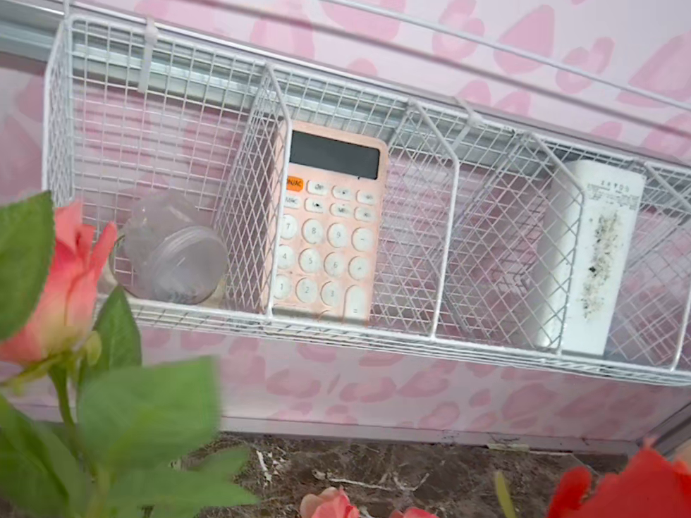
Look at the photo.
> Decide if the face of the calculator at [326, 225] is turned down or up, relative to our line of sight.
up
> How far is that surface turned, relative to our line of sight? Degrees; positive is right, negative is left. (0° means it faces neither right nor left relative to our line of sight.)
27
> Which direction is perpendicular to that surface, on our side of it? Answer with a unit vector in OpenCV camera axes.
[0.48, -0.12, -0.87]
